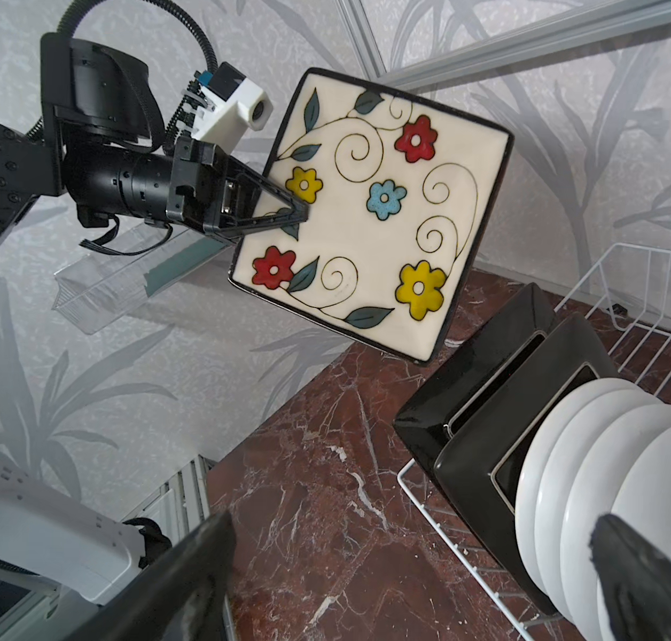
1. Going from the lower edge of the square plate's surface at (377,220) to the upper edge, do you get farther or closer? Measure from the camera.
Farther
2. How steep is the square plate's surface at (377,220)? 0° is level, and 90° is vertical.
46 deg
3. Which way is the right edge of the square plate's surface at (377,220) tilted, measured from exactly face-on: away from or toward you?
Toward
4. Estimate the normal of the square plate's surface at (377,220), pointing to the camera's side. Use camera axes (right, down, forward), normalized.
[-0.35, -0.08, -0.93]
